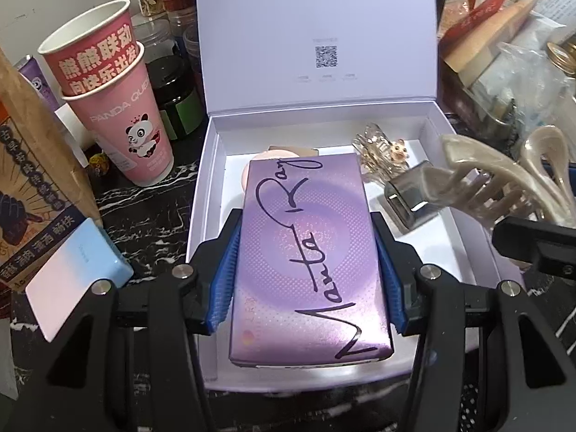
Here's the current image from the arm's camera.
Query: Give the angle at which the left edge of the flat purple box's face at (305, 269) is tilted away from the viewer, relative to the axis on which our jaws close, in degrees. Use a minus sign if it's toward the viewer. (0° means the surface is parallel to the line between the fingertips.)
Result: 2
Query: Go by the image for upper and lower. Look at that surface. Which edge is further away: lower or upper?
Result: upper
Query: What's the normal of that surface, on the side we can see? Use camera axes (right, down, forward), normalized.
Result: (-0.06, -0.54, -0.84)
